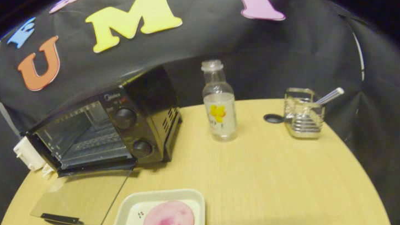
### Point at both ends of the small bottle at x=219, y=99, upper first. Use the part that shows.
x=211, y=60 and x=225, y=140

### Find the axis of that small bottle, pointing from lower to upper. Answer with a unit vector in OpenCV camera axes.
[-0.16, -0.97, -0.20]

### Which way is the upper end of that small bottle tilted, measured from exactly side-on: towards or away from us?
towards us

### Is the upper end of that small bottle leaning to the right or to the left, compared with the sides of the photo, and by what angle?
to the left by 10°

